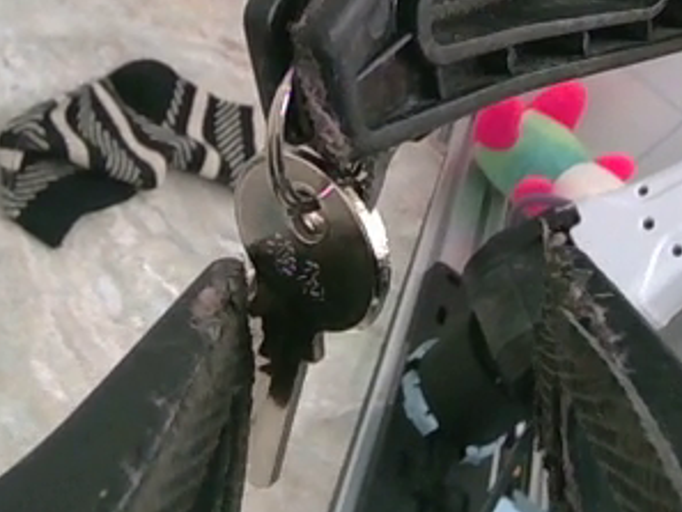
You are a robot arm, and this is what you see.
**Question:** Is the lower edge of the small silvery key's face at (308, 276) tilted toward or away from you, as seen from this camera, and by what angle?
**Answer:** Away by 35 degrees.

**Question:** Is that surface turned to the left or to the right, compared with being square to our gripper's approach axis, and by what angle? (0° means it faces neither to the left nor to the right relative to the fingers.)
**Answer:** Left by 17 degrees.

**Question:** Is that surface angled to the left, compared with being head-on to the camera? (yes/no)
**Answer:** Yes.

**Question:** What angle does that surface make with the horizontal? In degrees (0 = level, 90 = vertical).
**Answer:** 86 degrees.

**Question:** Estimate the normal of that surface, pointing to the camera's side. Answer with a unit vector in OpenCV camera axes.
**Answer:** (-0.33, 0.52, -0.79)

